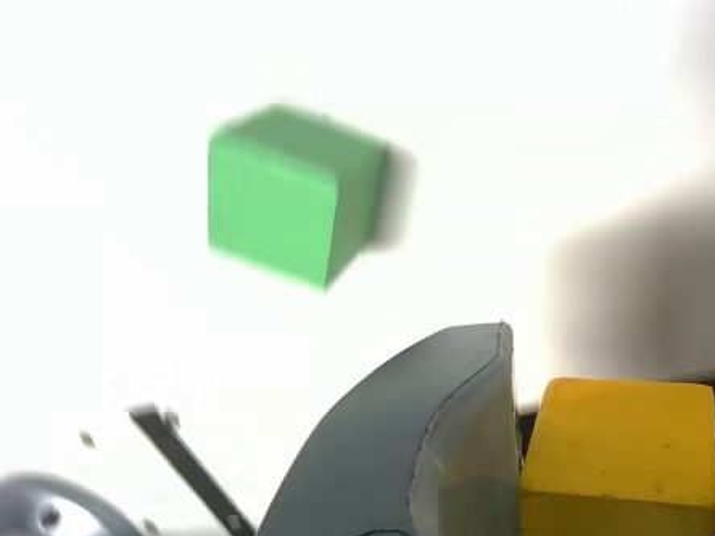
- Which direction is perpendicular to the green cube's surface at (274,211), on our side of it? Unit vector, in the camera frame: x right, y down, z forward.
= x=-0.39, y=0.42, z=-0.82
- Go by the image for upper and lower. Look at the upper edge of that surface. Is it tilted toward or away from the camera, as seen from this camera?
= toward the camera
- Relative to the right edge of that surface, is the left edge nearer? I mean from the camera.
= nope
